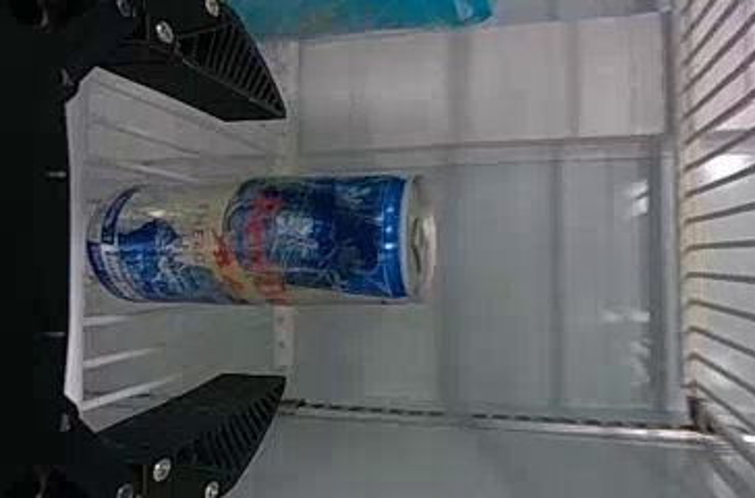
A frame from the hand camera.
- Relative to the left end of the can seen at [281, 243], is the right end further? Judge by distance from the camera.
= No.
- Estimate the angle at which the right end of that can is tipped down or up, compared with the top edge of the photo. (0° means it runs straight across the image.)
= Up by 2 deg.
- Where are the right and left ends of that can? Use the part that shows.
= [435, 237] and [87, 251]
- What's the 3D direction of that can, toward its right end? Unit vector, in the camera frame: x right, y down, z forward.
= [0.94, -0.03, -0.35]
